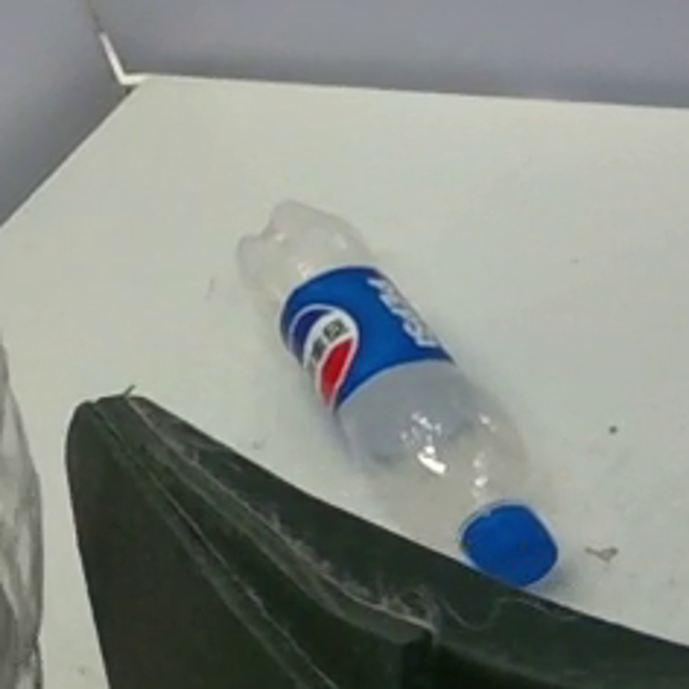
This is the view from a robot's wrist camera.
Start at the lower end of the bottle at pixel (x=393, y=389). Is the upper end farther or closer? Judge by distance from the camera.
farther
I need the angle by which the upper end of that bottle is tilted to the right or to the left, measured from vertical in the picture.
36° to the left
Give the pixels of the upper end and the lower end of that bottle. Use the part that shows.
(x=266, y=213) and (x=533, y=583)
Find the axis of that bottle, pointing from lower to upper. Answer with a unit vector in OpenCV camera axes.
x=-0.43, y=-0.66, z=0.61
